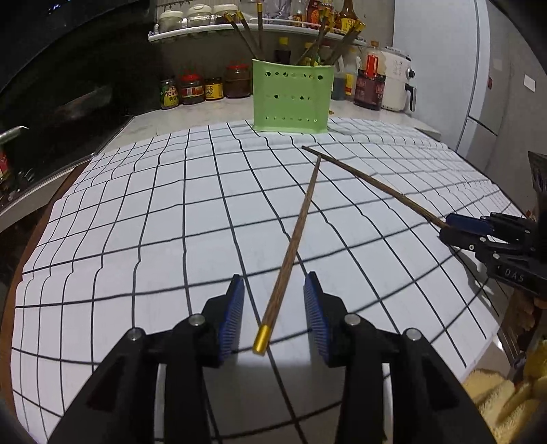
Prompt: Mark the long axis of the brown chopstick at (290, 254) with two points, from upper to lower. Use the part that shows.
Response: (320, 153) and (257, 354)

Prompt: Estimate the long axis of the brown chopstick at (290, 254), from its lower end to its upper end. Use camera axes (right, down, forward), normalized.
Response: [0.28, -0.63, 0.72]

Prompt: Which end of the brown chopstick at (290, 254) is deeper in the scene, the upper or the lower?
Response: Upper.

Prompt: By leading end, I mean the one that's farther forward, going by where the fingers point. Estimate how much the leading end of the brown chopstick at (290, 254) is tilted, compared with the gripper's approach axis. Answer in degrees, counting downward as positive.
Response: -28

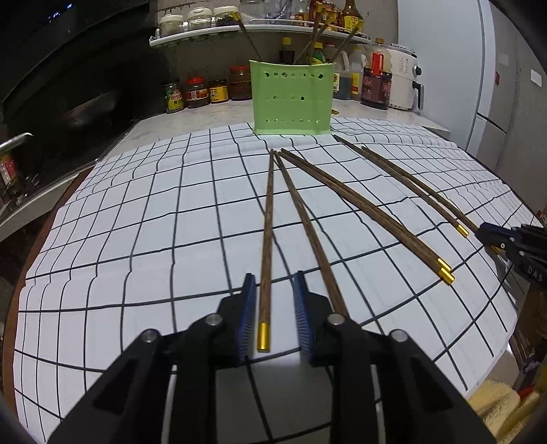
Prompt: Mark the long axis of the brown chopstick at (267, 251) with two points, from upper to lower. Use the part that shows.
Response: (271, 151) and (263, 352)

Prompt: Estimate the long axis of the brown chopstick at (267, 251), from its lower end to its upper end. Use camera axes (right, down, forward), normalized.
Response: [0.01, -0.66, 0.75]

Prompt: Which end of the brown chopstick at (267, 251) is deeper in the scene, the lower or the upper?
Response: Upper.

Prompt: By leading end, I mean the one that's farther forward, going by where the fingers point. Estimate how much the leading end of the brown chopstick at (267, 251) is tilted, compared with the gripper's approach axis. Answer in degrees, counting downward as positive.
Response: -28

